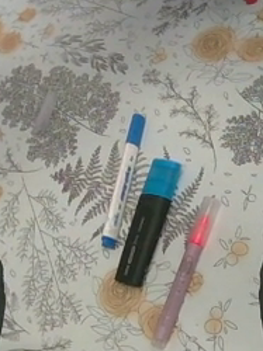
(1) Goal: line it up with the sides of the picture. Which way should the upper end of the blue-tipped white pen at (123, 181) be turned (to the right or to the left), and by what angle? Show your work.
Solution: Ends: upper (139, 114); lower (107, 248)
Result: Turn it 14 degrees left.
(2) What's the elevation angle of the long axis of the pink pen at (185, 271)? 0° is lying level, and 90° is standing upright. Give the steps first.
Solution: Ends: upper (213, 197); lower (157, 345)
Axis, lower to upper (right, down, forward): [0.37, -0.89, 0.27]
Up: [-0.38, -0.43, -0.81]
Result: 1 degree.
